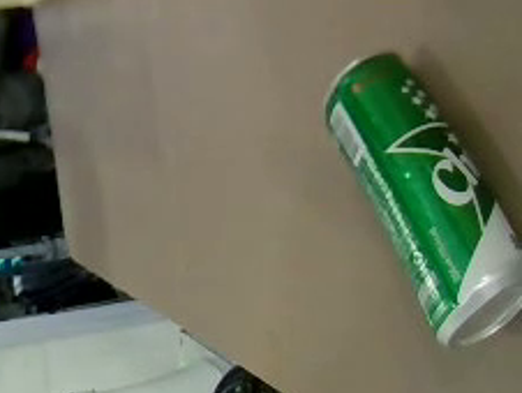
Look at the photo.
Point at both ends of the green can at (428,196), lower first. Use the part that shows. (497,331) and (349,66)
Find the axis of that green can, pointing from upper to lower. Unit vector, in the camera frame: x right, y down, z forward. [0.38, 0.76, -0.53]
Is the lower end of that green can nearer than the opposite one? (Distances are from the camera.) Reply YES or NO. YES
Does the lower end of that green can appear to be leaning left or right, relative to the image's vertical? Right.
